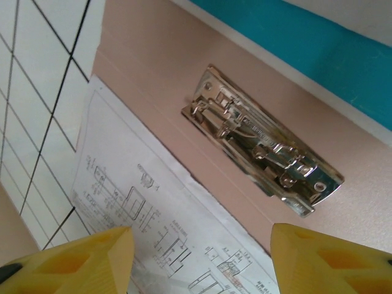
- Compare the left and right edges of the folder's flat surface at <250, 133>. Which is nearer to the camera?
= right
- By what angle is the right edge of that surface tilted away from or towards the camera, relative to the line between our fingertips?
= towards by 35°
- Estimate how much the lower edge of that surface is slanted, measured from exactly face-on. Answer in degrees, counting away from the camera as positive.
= 16
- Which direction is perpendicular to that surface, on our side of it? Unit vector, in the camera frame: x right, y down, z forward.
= [-0.58, 0.30, -0.75]
